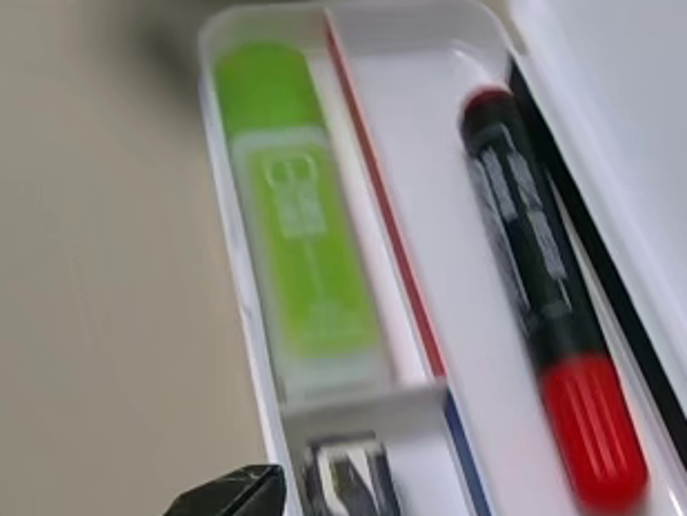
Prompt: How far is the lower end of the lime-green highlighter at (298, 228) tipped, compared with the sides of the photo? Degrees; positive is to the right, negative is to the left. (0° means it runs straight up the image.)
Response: 14

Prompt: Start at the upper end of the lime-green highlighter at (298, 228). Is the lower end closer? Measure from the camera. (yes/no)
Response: Yes.

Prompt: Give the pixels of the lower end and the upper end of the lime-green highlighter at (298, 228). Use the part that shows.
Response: (339, 397) and (252, 42)

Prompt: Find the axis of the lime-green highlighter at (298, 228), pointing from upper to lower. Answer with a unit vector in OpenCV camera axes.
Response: (0.19, 0.72, -0.66)

